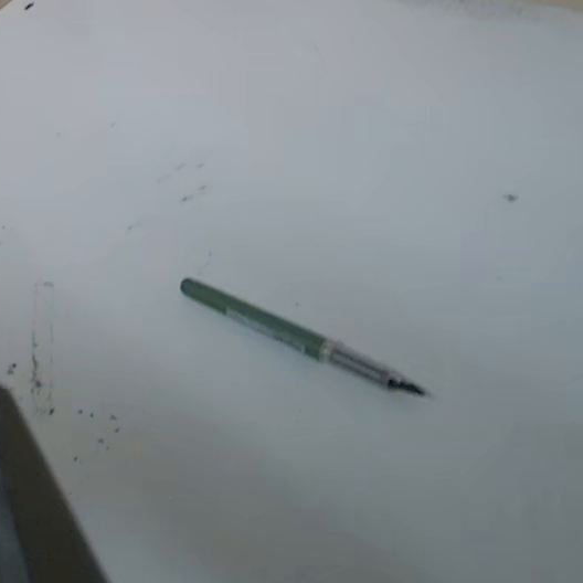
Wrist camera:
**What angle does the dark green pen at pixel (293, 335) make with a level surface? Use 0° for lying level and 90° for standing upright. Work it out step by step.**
Ends: right (424, 394); left (180, 284)
Axis, left to right (right, down, forward): [0.90, 0.31, -0.30]
Up: [-0.06, -0.63, -0.77]
Result: 1 degree

